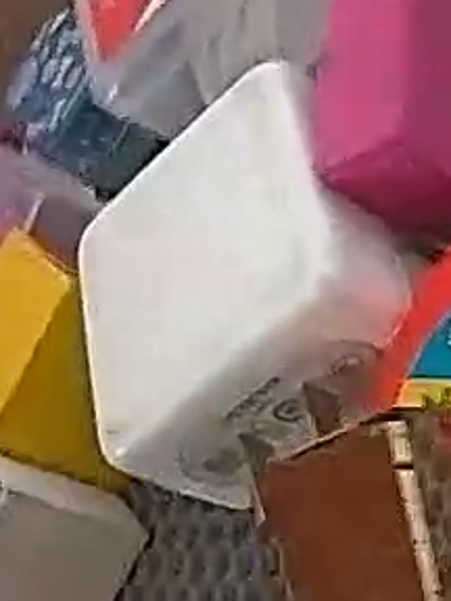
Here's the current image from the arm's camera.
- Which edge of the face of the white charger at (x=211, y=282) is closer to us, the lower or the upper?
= lower
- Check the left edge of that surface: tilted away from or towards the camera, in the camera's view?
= away
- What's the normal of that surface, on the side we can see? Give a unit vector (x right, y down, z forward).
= (-0.71, -0.31, -0.63)
